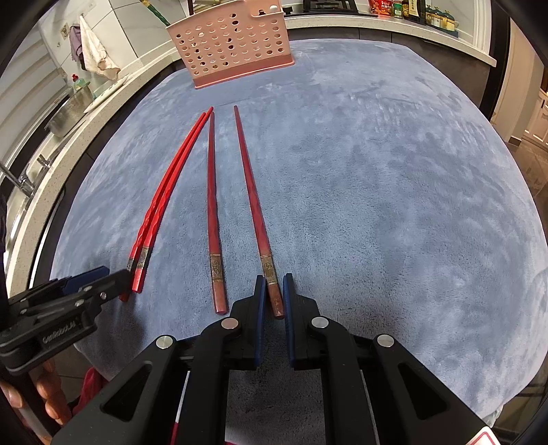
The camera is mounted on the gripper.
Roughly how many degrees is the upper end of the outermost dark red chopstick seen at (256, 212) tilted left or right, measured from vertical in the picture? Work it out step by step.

Ends: upper (235, 105); lower (280, 318)
Result: Left by 12°

